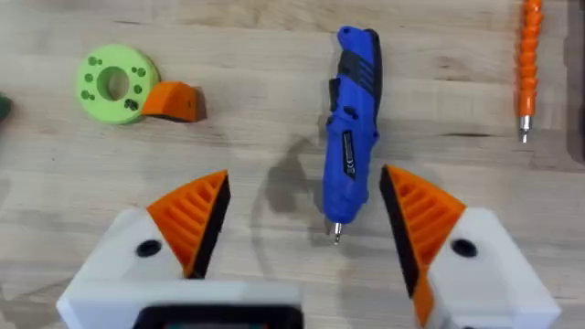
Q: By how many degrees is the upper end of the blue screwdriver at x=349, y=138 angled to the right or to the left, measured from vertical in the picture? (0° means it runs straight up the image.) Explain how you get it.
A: Ends: upper x=363, y=27; lower x=336, y=243
Result: 7° right.
